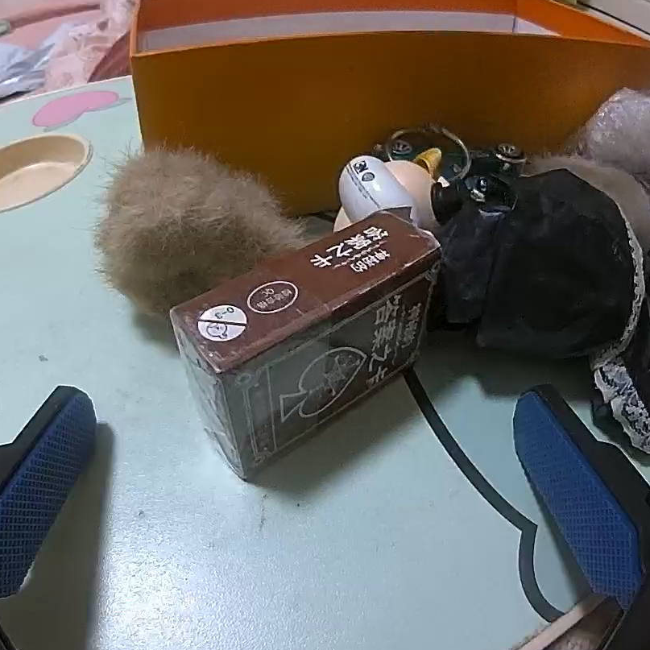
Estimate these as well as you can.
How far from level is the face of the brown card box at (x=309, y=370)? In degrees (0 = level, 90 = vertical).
86 degrees
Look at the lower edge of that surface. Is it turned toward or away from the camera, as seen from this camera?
away
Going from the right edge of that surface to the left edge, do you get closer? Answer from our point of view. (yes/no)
yes
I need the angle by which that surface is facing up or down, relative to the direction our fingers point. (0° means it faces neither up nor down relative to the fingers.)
18 degrees down
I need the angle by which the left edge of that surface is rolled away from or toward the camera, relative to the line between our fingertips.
36 degrees toward
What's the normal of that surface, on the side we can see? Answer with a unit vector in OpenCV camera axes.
x=0.61, y=0.54, z=-0.58
